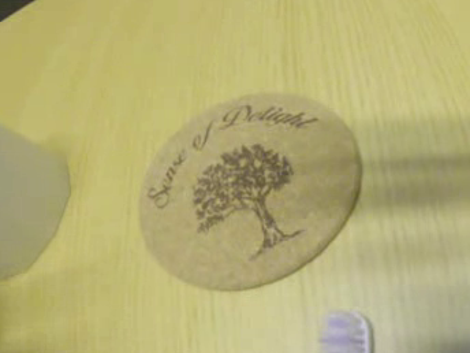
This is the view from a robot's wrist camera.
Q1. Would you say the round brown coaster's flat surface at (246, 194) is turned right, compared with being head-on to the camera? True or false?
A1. False.

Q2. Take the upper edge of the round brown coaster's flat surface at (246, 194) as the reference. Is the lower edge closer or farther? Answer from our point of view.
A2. Closer.

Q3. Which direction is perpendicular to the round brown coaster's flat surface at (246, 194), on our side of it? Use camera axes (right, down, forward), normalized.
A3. x=-0.36, y=-0.50, z=-0.79

